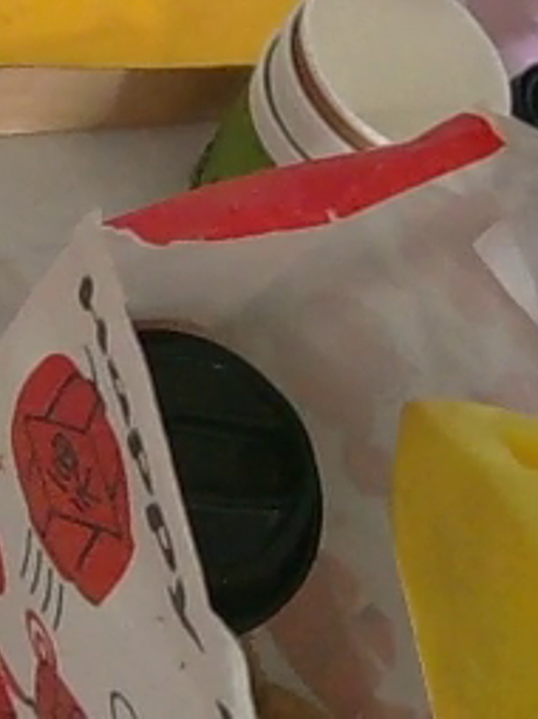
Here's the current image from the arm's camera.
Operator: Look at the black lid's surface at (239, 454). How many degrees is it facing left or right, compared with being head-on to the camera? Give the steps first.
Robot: Normal (right, down, forward): x=0.43, y=-0.43, z=-0.79
Result: right by 26 deg
